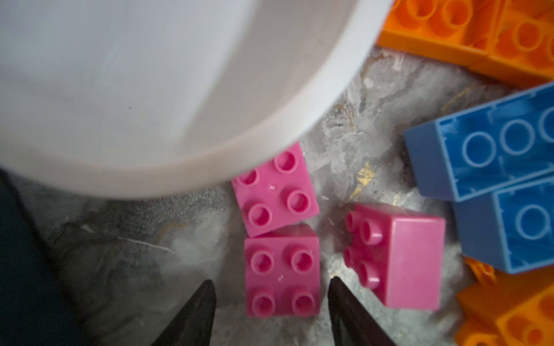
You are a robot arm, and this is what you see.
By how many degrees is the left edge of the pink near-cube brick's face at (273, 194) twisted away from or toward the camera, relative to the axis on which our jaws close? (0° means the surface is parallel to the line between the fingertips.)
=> Away by 3 degrees
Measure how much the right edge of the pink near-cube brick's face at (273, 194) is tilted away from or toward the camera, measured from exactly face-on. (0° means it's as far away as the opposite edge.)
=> Toward by 1 degree
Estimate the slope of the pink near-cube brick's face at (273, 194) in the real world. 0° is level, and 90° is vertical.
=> 3 degrees
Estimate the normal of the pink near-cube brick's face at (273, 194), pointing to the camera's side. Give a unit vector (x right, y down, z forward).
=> [0.00, 0.04, -1.00]
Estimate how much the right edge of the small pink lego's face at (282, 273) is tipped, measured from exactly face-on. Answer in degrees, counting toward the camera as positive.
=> -3
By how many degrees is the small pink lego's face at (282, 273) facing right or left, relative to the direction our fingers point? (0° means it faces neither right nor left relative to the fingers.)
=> Left by 2 degrees
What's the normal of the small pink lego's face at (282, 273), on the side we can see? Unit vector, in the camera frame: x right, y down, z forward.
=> [0.02, -0.01, -1.00]
